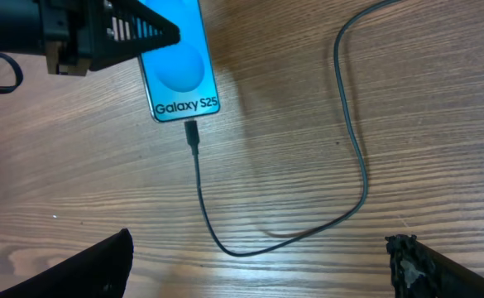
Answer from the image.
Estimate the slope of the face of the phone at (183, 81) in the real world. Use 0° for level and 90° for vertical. 37°.
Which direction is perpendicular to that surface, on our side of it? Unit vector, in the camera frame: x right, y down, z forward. (0.20, 0.09, -0.98)
